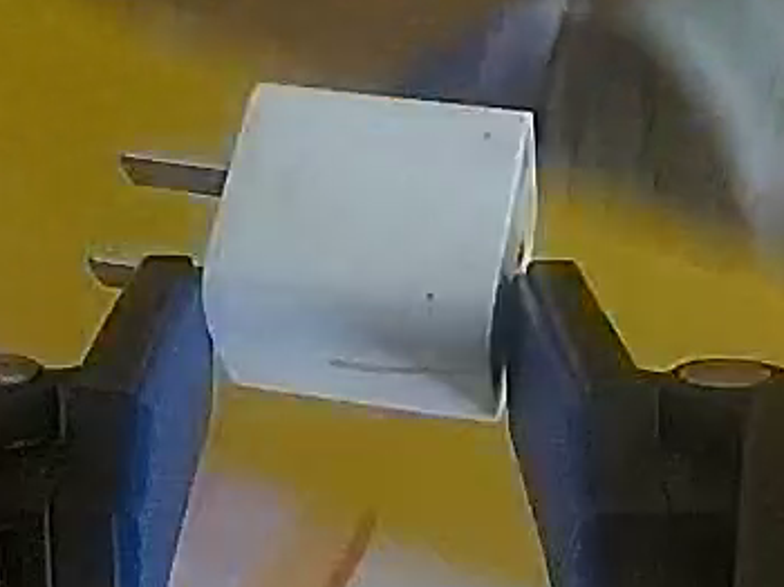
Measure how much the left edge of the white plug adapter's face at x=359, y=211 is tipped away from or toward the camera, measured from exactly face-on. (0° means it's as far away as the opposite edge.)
away by 6 degrees

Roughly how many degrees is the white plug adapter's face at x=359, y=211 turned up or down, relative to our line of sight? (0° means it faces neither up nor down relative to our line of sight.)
up by 30 degrees

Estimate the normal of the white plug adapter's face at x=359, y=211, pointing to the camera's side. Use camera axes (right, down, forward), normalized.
[-0.07, -0.45, -0.89]

